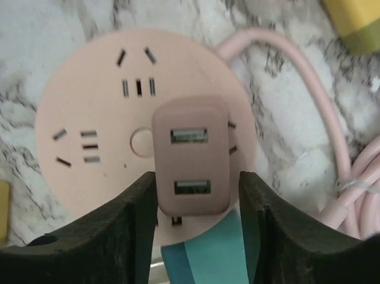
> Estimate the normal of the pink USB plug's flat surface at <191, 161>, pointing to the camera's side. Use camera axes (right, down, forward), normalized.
x=-0.11, y=0.22, z=-0.97
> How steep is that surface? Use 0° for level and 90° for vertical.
3°
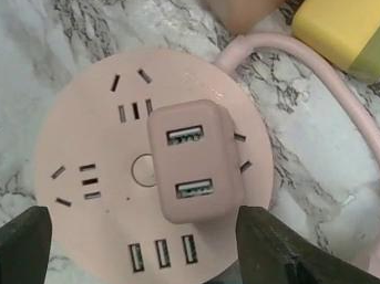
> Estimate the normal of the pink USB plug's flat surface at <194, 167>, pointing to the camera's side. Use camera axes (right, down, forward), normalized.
x=-0.14, y=-0.03, z=-0.99
